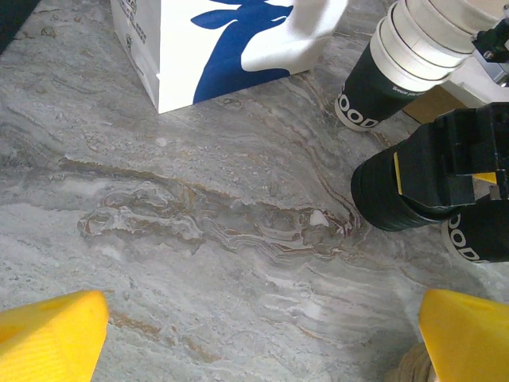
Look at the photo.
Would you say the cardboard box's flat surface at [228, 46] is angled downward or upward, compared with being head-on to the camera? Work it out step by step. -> Normal (right, down, forward): x=0.51, y=0.83, z=-0.21
Result: downward
